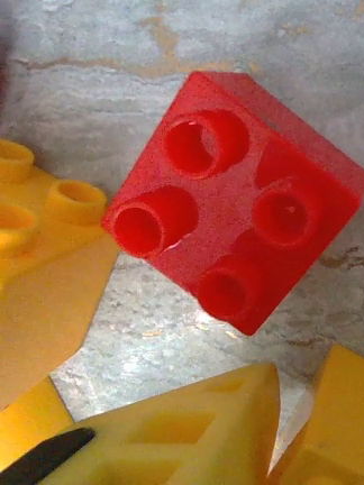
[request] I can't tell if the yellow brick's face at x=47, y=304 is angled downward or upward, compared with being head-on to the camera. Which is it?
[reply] Down.
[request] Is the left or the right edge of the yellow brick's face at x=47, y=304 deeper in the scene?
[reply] The right edge.
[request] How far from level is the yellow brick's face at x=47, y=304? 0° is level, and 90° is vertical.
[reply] 89°.
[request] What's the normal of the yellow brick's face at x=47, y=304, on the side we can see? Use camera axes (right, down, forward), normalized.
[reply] x=0.82, y=0.50, z=-0.27
